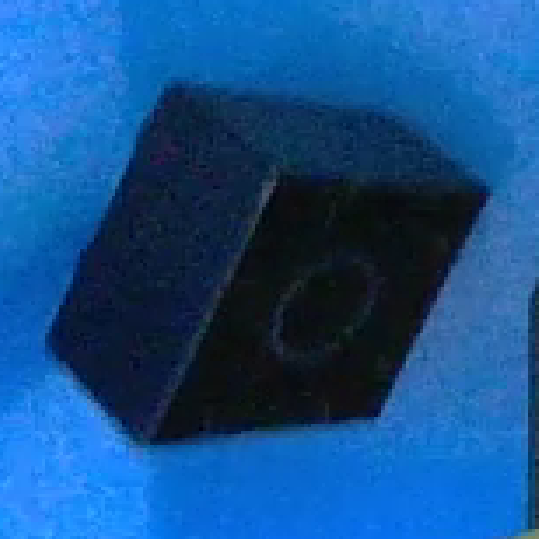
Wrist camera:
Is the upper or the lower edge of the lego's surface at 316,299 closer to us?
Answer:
The upper edge
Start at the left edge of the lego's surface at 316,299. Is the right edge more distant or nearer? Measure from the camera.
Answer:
More distant
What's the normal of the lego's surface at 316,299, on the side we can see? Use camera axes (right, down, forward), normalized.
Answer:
x=0.56, y=0.50, z=-0.65
